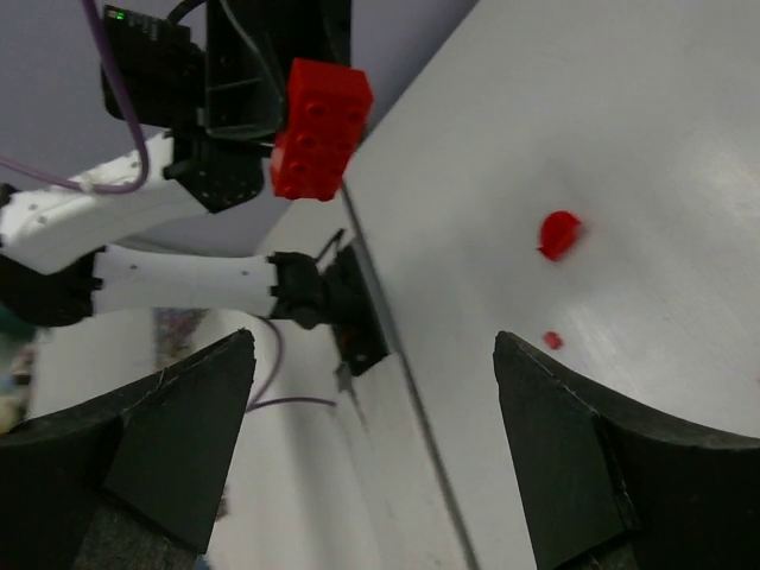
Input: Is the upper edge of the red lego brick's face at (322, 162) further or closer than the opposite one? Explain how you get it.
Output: Normal (right, down, forward): x=0.13, y=0.81, z=-0.58
Result: Closer.
